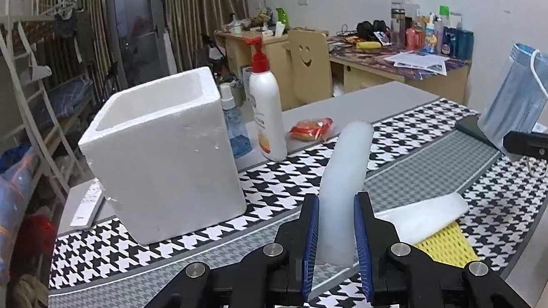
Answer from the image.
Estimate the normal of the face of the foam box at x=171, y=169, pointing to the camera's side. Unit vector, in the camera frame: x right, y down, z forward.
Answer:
[0.33, 0.49, -0.81]
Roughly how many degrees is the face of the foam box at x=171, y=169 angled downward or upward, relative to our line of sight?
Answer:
33° down
